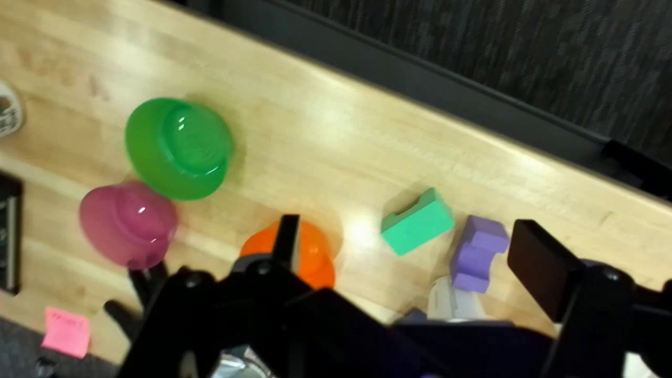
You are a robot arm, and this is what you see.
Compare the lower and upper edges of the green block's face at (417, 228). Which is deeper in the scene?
Lower
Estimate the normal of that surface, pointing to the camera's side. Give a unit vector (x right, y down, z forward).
x=-0.18, y=0.41, z=-0.89
